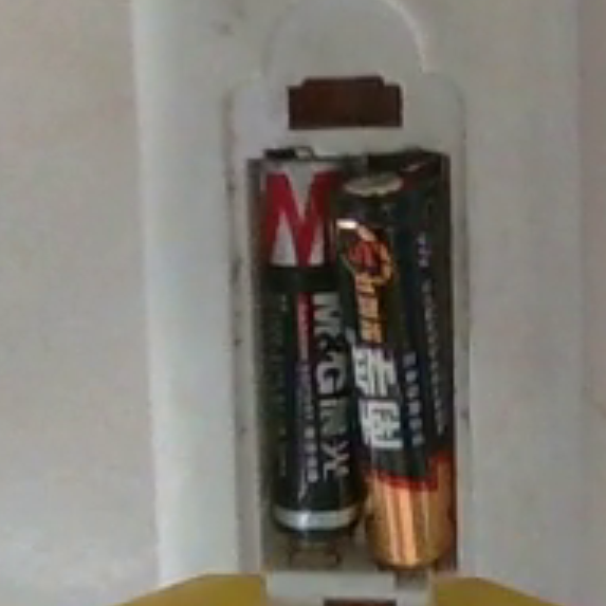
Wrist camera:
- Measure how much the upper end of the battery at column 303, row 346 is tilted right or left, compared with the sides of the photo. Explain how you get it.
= Ends: upper column 285, row 154; lower column 321, row 544
Result: Left by 5 deg
